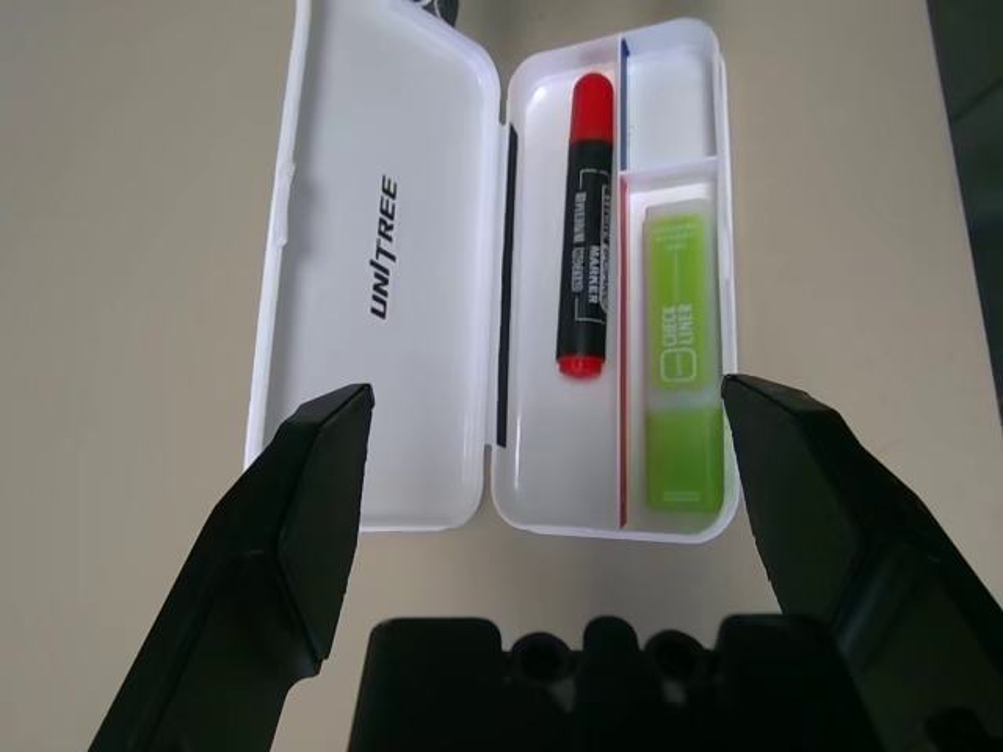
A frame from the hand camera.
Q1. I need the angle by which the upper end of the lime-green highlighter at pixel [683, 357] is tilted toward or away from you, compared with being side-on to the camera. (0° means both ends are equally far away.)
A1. away from me by 15°

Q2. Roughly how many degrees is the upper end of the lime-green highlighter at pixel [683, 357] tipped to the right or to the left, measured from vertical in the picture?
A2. to the left by 1°

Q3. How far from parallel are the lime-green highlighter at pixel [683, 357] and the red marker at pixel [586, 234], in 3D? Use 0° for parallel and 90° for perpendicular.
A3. 1°

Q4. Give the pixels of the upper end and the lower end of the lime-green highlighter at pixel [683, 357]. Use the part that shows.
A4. [681, 200] and [685, 511]

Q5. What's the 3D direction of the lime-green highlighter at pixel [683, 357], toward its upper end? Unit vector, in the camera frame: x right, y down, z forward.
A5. (0.05, -0.98, 0.21)

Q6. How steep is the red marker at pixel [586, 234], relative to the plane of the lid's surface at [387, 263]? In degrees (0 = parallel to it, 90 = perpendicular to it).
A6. 0°

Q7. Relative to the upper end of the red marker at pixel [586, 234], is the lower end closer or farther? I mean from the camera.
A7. closer

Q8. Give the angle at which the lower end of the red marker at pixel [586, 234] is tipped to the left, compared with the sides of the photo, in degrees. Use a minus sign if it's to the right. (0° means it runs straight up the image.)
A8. 2

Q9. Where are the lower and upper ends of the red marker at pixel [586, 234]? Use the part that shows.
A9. [581, 378] and [592, 74]

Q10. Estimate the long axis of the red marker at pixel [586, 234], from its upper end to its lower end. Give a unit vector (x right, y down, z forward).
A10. (-0.06, 0.98, -0.21)

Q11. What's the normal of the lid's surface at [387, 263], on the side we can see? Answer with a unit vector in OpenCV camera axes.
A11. (0.64, -0.12, -0.76)

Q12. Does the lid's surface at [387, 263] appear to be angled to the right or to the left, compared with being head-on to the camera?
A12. to the right

